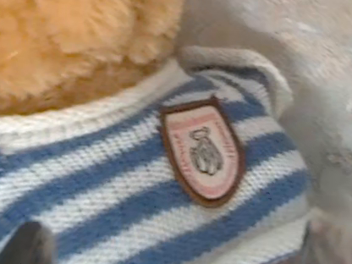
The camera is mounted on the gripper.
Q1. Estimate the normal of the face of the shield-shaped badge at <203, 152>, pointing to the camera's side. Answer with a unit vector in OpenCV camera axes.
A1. (0.39, -0.36, -0.85)

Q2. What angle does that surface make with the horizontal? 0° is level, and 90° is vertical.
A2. 45°

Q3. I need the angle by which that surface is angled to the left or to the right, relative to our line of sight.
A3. to the right by 27°

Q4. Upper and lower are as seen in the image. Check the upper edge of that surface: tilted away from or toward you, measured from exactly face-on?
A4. away from me

